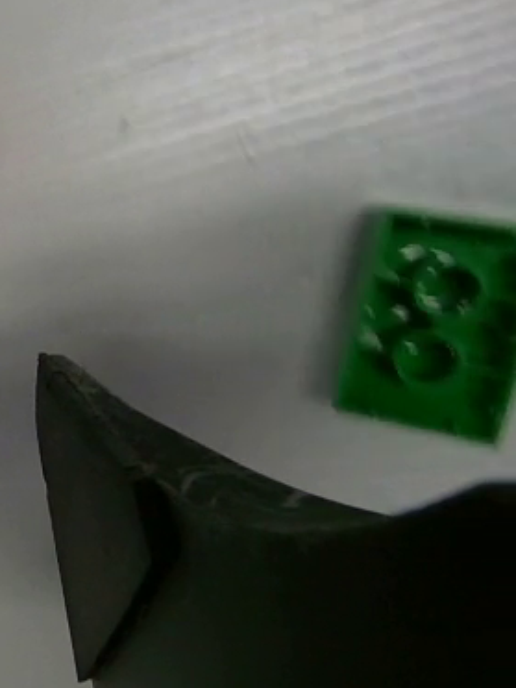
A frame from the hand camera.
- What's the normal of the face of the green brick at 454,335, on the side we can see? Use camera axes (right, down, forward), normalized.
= x=-0.01, y=0.18, z=-0.98
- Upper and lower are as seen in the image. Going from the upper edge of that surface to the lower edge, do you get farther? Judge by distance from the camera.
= Yep.
